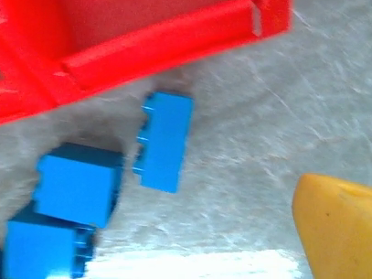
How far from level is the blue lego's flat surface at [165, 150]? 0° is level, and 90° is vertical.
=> 3°
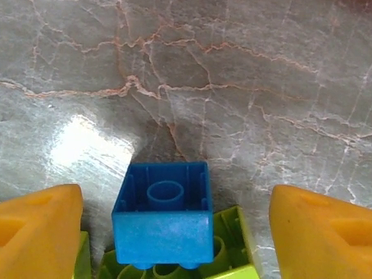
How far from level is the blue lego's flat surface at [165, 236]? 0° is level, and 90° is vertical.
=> 1°
